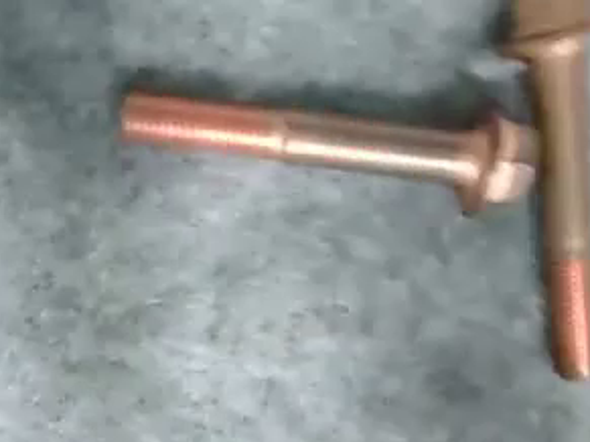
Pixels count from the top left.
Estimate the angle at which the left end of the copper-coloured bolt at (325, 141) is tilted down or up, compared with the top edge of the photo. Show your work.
Ends: left (120, 113); right (534, 169)
Result: 8 degrees up
